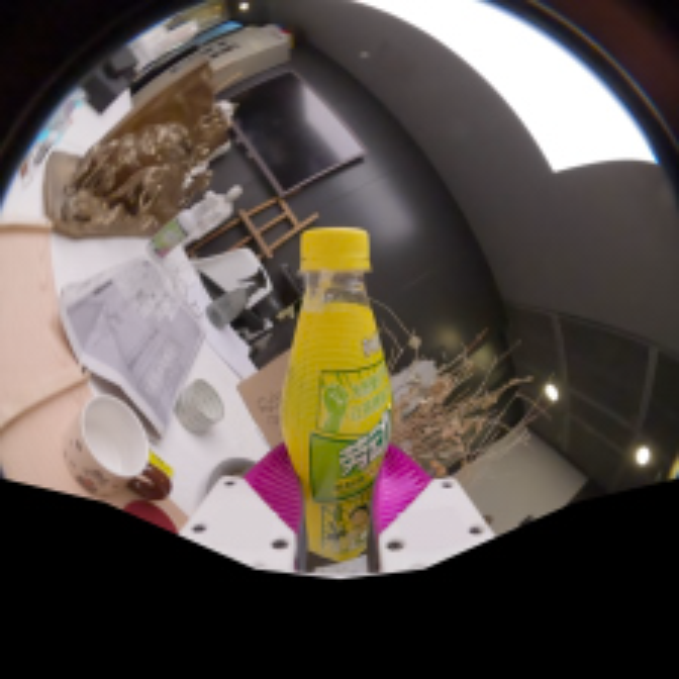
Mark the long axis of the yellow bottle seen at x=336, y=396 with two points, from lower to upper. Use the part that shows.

x=343, y=559 and x=331, y=228

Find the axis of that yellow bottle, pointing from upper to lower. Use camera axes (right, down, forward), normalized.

(0.03, 0.99, 0.12)

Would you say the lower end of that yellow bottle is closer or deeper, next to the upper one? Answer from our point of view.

Deeper.

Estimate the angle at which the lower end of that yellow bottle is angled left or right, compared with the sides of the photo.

Right by 2°.

